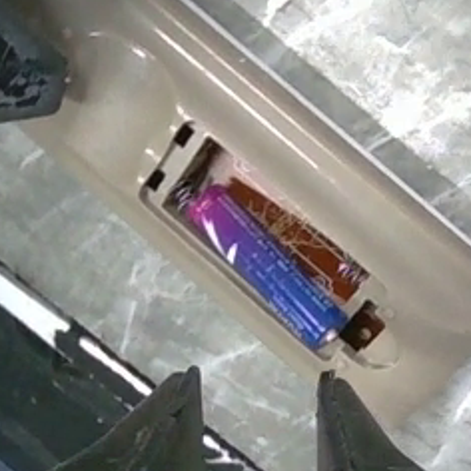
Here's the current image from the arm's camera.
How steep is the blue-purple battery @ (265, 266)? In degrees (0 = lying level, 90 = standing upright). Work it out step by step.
Ends: upper (198, 192); lower (332, 339)
Axis, lower to upper (right, down, forward): [-0.63, -0.69, 0.34]
Up: [-0.42, 0.29, -0.86]
Result: 13°
